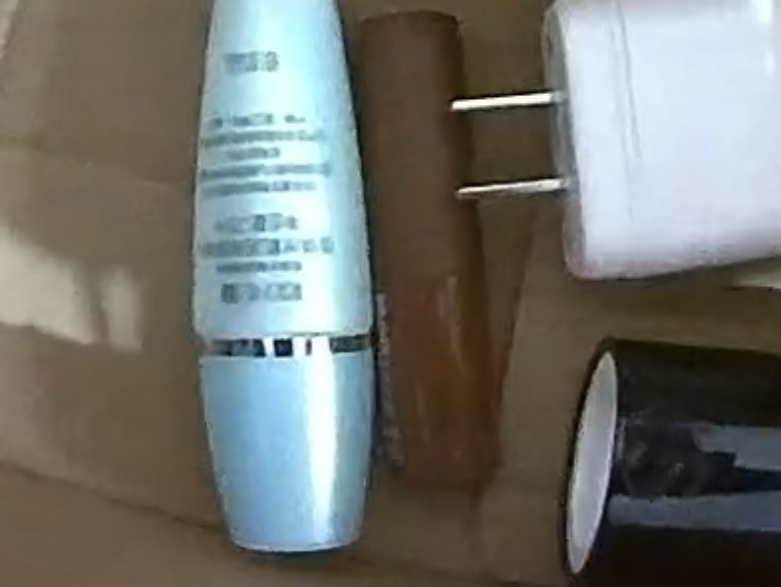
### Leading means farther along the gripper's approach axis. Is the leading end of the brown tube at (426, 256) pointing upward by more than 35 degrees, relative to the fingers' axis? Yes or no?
yes

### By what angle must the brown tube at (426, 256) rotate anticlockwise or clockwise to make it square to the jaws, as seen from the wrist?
turn it clockwise by 7 degrees

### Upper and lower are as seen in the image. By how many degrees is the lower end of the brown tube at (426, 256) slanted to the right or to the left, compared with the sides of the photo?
right by 6 degrees

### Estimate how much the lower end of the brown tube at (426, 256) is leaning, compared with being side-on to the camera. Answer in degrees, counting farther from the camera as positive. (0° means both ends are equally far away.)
5

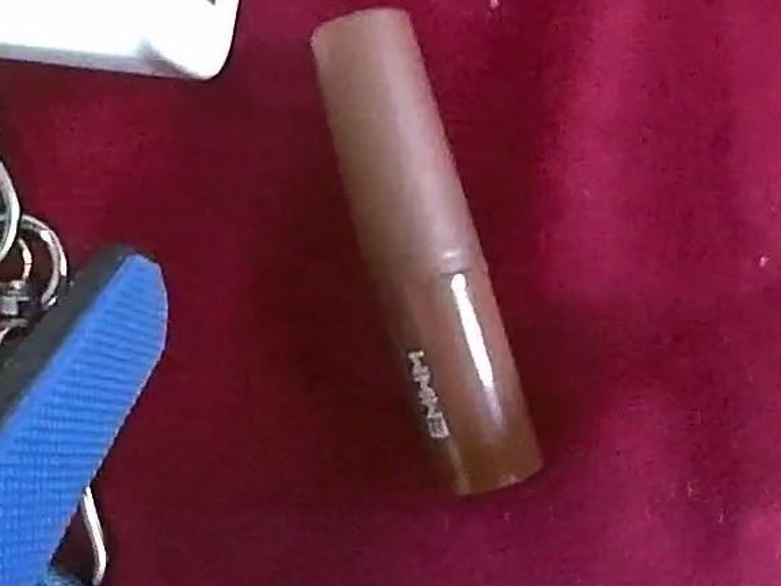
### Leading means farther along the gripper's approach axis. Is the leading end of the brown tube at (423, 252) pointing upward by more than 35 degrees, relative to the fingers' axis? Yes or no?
yes

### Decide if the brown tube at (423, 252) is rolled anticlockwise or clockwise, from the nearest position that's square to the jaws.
anticlockwise

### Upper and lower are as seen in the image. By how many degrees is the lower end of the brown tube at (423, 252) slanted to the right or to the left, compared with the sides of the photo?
right by 16 degrees

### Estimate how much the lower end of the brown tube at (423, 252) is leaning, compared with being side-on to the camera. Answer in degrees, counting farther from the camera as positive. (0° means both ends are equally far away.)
-2

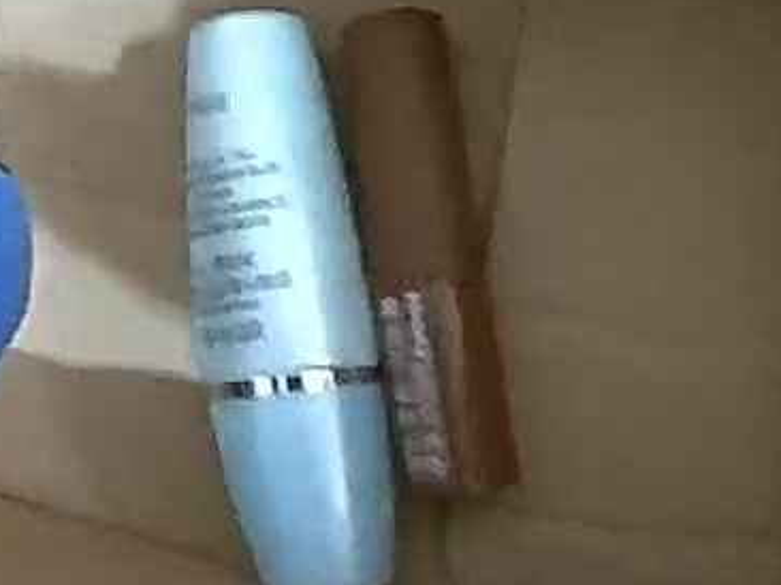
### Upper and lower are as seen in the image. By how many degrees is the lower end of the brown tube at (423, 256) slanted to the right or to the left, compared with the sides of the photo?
right by 9 degrees

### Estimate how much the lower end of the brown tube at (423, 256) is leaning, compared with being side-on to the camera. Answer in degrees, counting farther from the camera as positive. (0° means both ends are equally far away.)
-7

